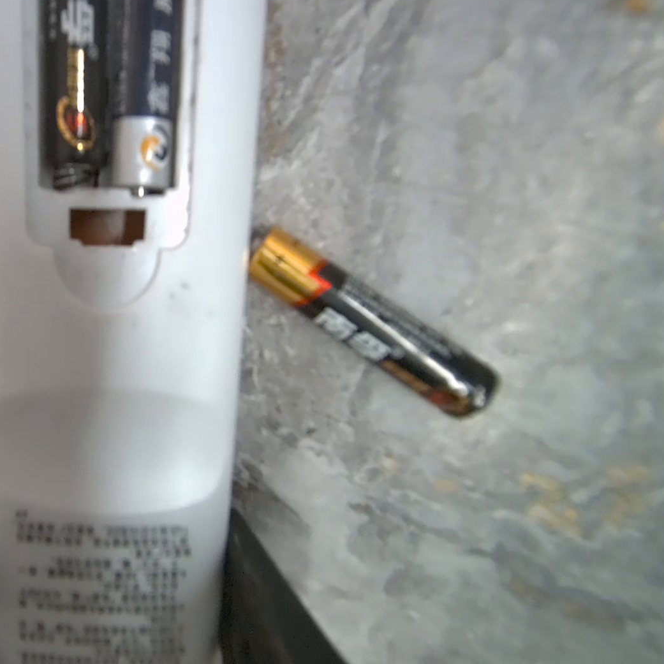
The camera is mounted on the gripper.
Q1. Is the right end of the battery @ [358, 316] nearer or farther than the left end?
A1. farther

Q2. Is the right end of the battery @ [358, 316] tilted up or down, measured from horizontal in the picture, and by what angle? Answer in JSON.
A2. {"direction": "down", "degrees": 34}

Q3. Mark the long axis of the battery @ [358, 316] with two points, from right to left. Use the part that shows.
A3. [487, 403] and [257, 248]

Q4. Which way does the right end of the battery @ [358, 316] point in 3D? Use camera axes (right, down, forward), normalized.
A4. x=0.79, y=0.57, z=0.23

